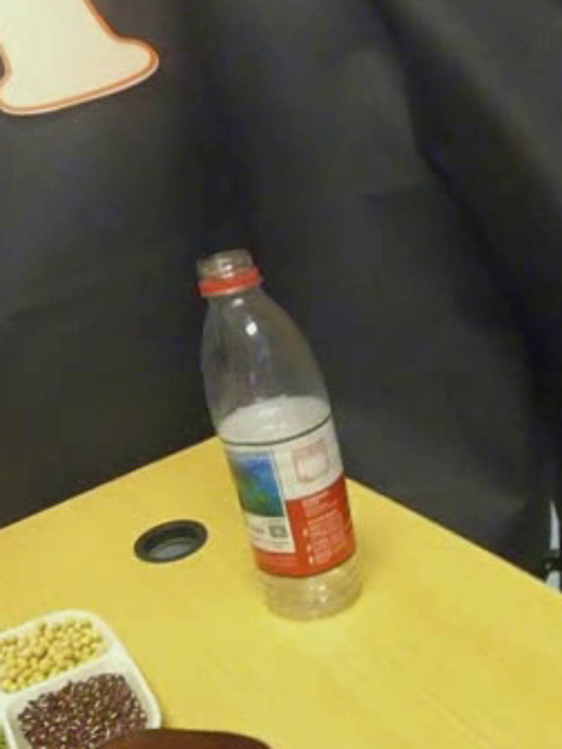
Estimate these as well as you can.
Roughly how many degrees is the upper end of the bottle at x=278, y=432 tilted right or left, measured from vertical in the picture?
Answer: 14 deg left
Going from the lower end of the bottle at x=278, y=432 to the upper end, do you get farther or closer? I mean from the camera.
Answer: Closer
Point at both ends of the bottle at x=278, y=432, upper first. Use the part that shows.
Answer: x=226, y=251 and x=316, y=616
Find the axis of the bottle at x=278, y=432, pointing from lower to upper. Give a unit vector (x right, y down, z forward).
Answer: (-0.21, -0.97, -0.12)
